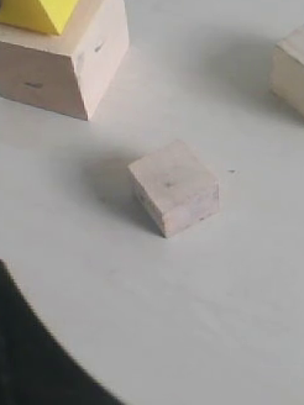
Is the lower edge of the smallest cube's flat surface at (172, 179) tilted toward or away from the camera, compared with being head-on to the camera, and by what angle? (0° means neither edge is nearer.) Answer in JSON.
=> {"direction": "toward", "degrees": 28}
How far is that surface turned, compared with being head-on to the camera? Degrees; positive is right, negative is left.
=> -3
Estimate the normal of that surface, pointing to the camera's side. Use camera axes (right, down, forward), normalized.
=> [-0.07, -0.44, -0.89]
